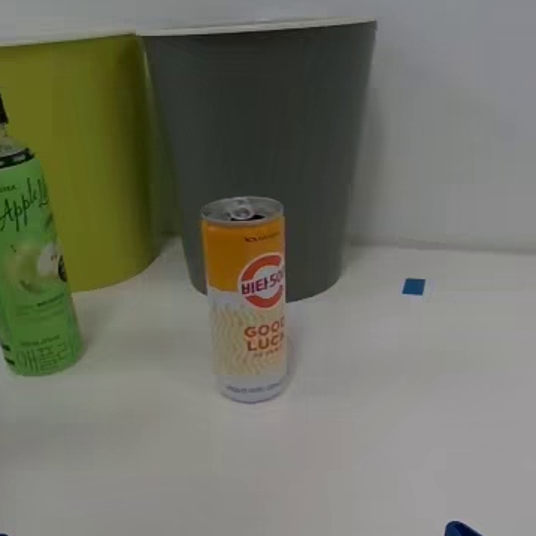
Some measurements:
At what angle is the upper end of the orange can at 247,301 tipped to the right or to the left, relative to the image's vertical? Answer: to the left by 4°
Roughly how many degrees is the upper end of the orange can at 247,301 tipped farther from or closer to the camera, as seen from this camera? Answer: closer to the camera by 27°
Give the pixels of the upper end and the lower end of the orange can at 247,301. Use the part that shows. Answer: 240,197 and 254,401
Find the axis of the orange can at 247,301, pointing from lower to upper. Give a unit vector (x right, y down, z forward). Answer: [-0.05, -0.92, -0.39]
